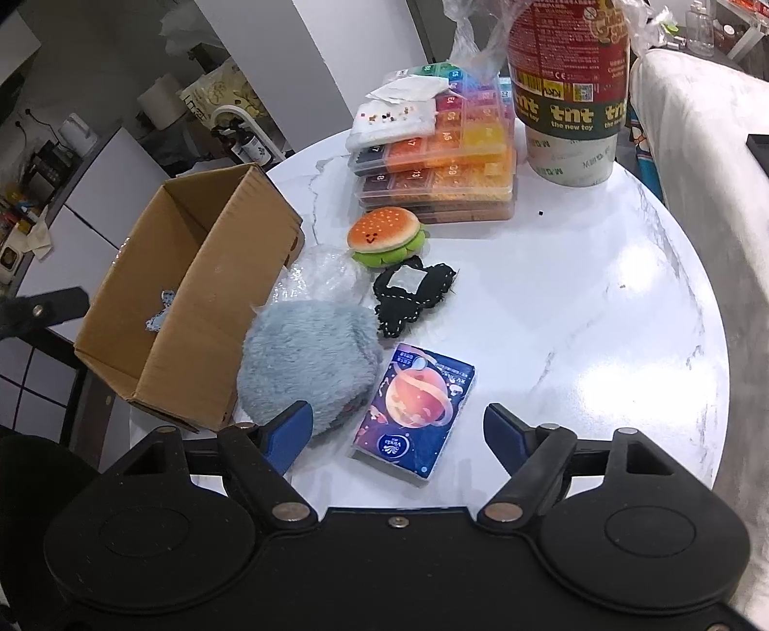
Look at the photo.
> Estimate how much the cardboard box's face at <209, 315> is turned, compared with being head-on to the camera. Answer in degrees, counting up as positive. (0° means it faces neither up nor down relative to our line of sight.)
-7
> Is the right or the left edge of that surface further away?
Right
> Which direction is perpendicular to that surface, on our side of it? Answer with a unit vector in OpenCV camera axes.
[0.87, 0.10, -0.49]
